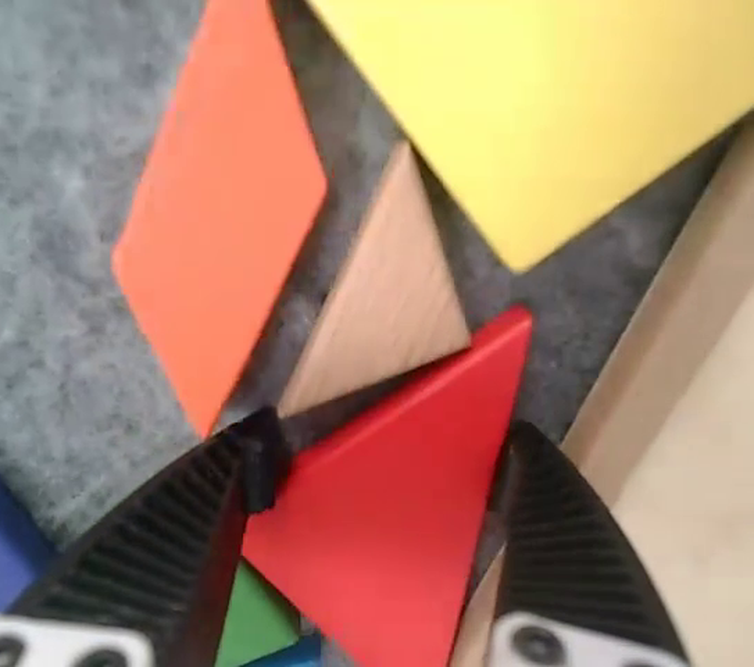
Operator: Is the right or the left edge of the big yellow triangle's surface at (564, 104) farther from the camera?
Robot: the right edge
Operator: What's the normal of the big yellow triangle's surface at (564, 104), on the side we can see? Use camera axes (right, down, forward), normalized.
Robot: x=0.08, y=0.36, z=-0.93
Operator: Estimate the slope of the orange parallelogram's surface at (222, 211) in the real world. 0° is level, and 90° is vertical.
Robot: 2°
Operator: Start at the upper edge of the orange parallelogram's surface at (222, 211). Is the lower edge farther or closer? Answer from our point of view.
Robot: farther
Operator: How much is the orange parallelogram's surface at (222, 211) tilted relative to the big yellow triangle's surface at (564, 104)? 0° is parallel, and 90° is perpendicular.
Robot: 2°
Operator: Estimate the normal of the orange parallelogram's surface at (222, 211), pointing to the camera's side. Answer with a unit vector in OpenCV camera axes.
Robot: x=0.12, y=0.37, z=-0.92
